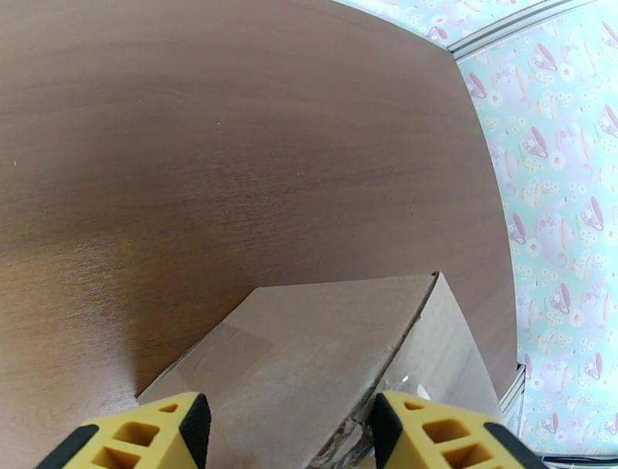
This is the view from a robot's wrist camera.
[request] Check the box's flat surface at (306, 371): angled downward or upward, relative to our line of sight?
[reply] upward
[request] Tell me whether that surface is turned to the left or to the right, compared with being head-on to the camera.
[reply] to the left
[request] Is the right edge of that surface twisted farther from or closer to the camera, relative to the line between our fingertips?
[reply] closer to the camera
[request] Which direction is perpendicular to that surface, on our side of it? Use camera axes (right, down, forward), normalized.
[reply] x=-0.56, y=-0.79, z=-0.23
